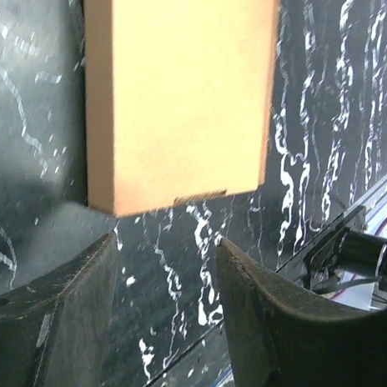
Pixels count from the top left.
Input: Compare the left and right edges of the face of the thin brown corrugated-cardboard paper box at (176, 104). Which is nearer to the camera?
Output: Left
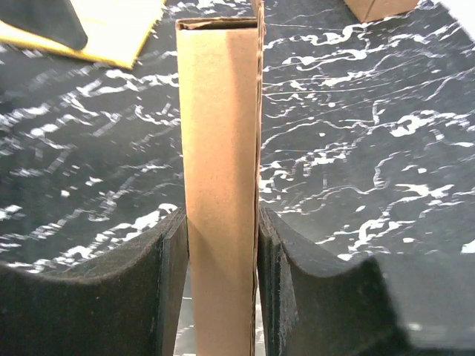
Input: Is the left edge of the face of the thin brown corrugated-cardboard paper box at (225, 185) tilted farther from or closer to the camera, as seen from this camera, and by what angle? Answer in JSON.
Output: {"direction": "farther", "degrees": 7}
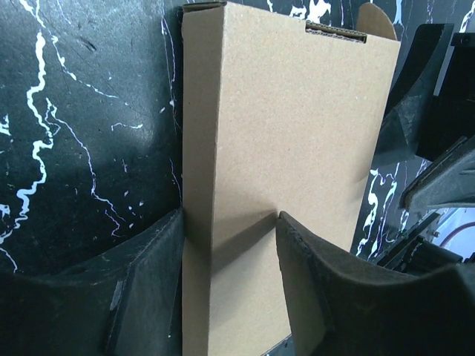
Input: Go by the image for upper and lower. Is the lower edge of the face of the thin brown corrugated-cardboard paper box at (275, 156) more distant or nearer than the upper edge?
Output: More distant
